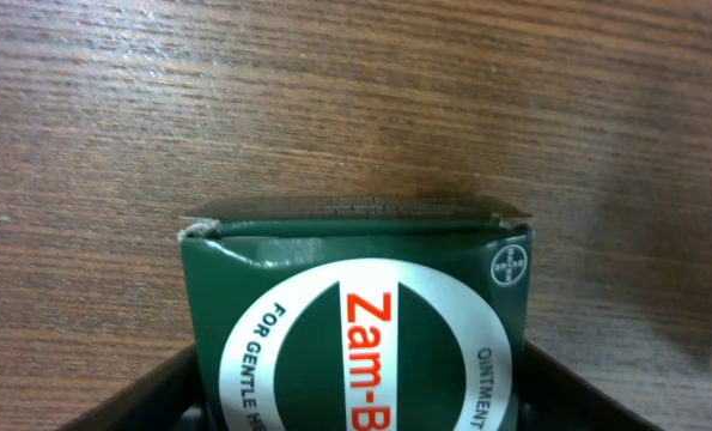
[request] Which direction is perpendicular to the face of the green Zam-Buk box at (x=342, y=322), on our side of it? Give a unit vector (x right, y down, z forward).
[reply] (0.02, 0.20, -0.98)
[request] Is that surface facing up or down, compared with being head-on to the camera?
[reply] Down.
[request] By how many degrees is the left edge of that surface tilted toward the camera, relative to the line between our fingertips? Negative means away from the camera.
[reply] 3
